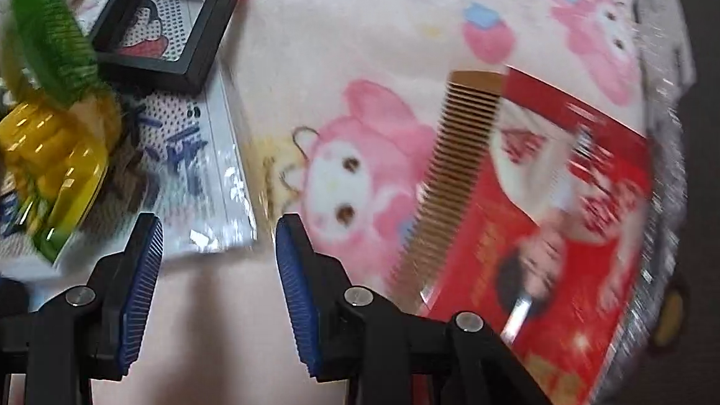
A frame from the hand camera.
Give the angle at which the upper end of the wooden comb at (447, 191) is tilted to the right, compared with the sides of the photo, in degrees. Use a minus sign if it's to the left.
18

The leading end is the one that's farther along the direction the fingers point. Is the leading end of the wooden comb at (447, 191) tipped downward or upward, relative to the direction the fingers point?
Up.

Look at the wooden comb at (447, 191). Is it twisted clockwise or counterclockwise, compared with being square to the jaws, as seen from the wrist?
CW.

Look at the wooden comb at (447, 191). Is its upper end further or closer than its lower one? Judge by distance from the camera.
Further.

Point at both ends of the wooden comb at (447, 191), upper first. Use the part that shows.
(478, 68) and (400, 308)

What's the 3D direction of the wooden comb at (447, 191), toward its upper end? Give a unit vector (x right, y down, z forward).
[0.39, -0.88, 0.27]

